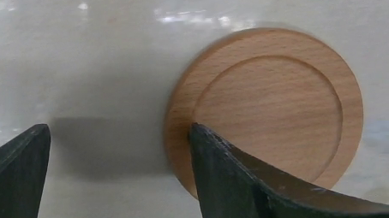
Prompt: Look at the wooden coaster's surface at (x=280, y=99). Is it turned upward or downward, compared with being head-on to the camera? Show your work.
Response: Normal (right, down, forward): (0.21, 0.25, -0.94)
Result: Down.

